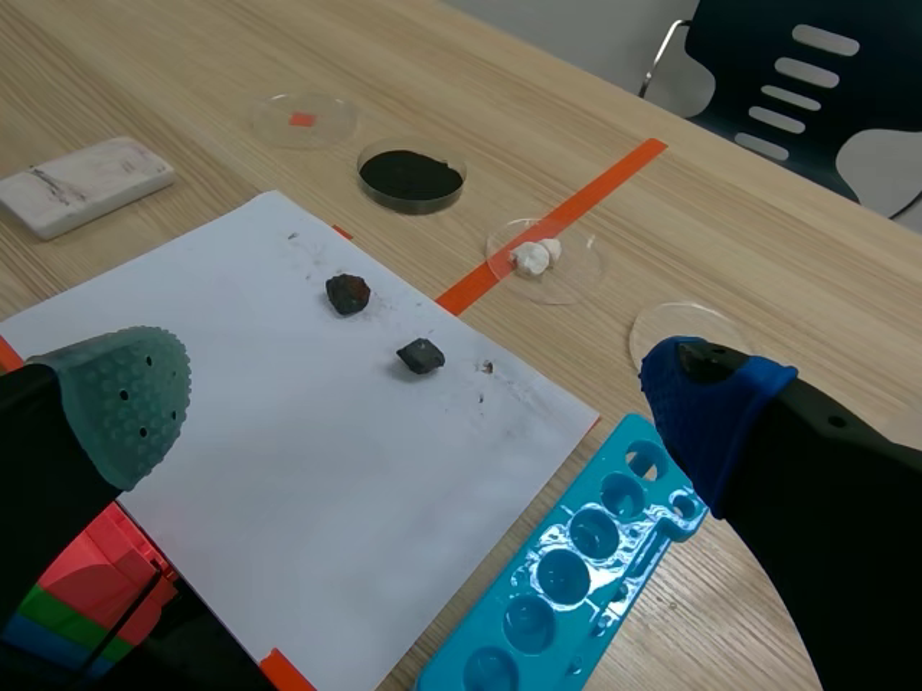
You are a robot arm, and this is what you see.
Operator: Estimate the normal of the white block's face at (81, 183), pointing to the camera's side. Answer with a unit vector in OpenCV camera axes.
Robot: x=0.13, y=-0.61, z=-0.78
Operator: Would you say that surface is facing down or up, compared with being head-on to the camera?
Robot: Up
